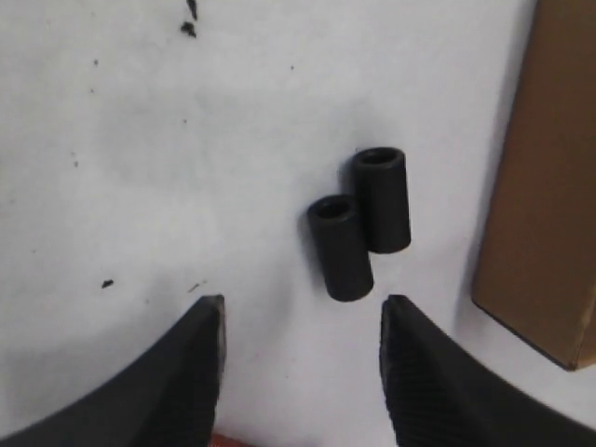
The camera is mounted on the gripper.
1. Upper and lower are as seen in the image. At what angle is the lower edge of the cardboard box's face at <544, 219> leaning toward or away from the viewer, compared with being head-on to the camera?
Away by 6 degrees.
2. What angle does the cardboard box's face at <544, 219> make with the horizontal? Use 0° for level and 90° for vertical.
78 degrees.
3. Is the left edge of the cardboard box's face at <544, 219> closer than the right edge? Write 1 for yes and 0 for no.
0
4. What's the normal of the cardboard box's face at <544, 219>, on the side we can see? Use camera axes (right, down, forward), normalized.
x=-0.97, y=0.07, z=-0.25
